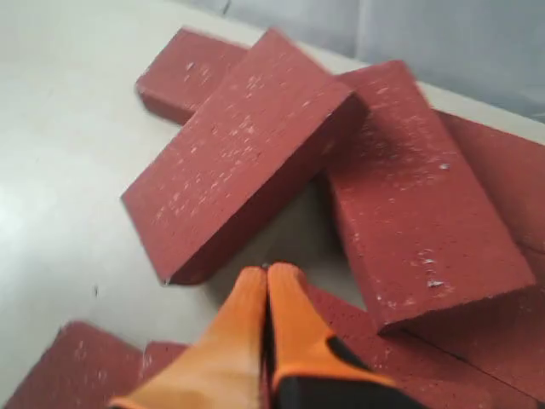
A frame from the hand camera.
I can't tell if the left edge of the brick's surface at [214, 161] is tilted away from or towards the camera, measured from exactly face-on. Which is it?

Away

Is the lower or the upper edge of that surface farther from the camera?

Upper

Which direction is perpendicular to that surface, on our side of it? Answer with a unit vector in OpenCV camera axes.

x=-0.49, y=-0.25, z=-0.84

